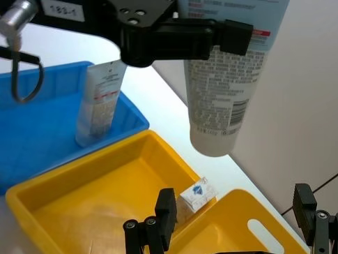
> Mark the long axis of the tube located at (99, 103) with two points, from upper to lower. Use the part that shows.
(111, 57) and (86, 147)
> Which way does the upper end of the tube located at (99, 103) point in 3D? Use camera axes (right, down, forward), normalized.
x=0.36, y=-0.59, z=-0.72
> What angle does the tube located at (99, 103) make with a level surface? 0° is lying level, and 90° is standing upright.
87 degrees
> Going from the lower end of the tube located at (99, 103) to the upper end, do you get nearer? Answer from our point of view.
yes
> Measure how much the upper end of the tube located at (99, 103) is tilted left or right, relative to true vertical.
2 degrees right
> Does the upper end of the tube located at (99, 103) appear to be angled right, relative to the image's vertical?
yes
